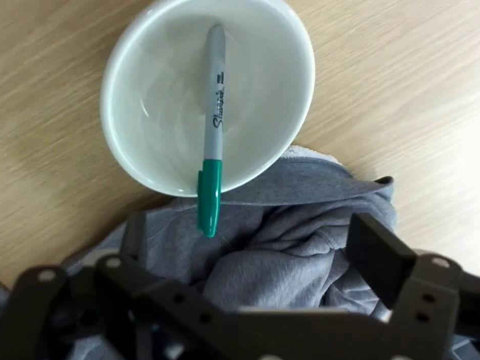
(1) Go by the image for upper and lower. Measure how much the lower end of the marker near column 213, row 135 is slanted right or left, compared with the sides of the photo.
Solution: left by 3°
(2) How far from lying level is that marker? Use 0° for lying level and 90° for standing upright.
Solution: 30°
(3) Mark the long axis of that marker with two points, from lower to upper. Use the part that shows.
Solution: column 207, row 237 and column 219, row 24
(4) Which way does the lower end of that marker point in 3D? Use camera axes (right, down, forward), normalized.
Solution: [-0.06, 1.00, 0.02]
